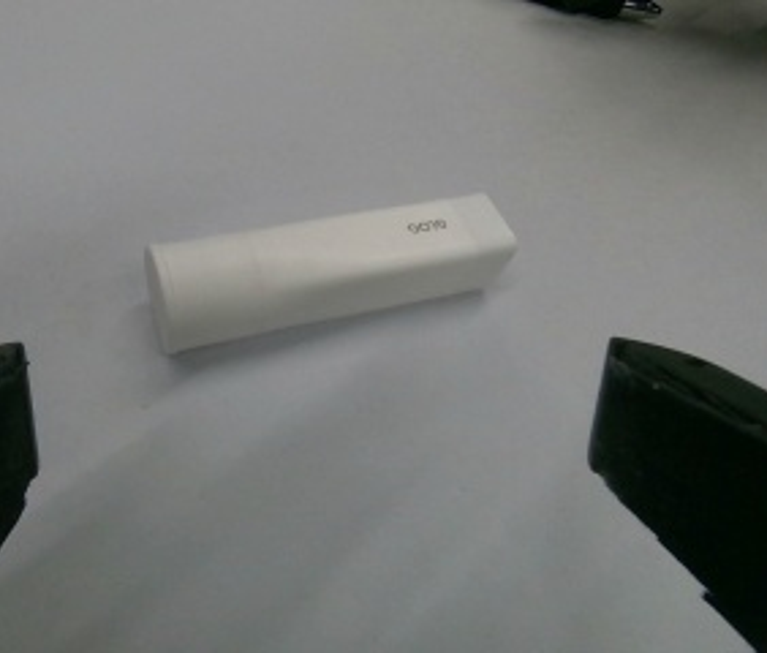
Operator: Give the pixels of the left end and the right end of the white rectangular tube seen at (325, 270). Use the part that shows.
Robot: (149, 305) and (515, 232)
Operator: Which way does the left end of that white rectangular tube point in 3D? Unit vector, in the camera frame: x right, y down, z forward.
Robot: [-0.86, 0.21, -0.46]
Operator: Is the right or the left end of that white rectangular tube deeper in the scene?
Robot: the right end
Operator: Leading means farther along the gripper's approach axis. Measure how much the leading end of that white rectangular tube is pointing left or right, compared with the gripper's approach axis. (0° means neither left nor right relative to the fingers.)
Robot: right by 72°
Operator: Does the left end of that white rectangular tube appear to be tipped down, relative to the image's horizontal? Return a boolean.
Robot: true
